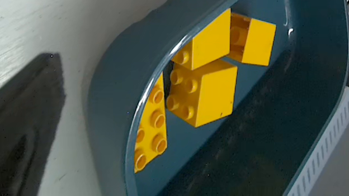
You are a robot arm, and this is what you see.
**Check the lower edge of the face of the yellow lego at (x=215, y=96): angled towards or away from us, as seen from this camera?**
Away.

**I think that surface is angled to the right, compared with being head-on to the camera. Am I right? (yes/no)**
Yes.

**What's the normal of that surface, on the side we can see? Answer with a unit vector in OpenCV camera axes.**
x=0.64, y=0.38, z=-0.67

